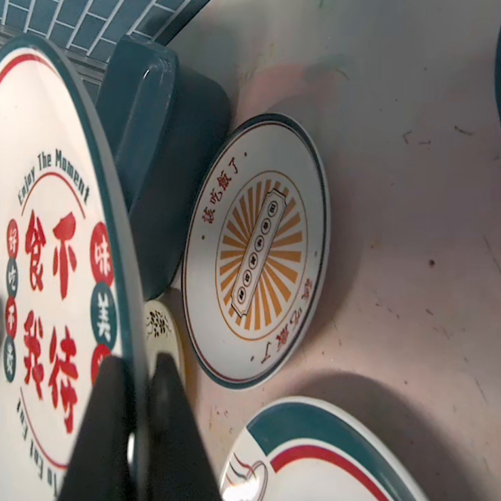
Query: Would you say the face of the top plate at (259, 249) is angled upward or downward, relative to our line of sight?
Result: upward
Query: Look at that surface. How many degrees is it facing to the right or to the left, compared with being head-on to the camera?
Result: 56 degrees to the left
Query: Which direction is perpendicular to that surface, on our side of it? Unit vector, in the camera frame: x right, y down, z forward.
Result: x=-0.82, y=-0.18, z=-0.54
